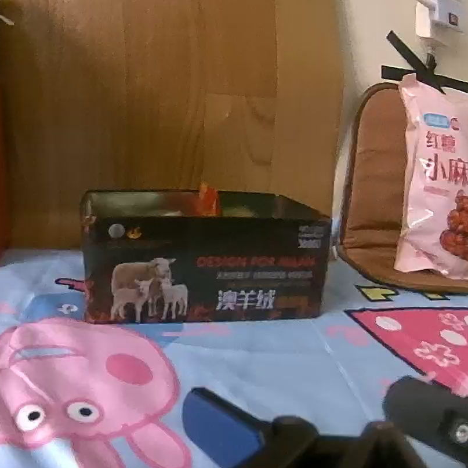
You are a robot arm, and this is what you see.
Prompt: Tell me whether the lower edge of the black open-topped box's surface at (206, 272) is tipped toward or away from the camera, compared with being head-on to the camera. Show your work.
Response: Normal (right, down, forward): x=0.31, y=0.24, z=-0.92
Result: away

